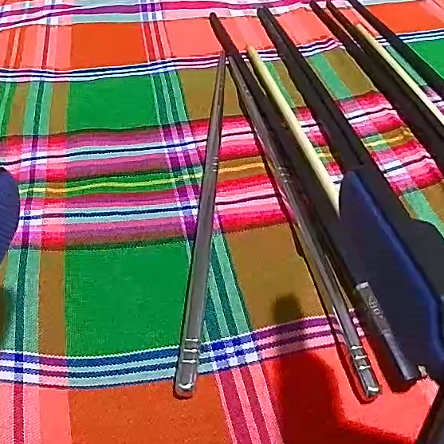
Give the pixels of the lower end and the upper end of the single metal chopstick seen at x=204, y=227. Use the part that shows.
x=182, y=398 and x=222, y=53
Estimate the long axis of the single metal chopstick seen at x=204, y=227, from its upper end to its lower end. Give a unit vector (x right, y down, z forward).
[-0.06, 0.78, -0.62]
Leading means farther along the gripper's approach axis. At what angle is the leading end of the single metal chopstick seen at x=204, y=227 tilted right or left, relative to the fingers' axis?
right by 8 degrees
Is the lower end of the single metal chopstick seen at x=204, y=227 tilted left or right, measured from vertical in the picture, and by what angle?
left by 7 degrees
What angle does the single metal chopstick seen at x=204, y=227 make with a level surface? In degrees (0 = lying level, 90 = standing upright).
0 degrees
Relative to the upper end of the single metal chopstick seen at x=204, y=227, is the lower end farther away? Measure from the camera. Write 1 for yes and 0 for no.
0
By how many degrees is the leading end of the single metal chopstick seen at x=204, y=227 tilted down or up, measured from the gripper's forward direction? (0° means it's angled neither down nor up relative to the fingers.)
up by 16 degrees
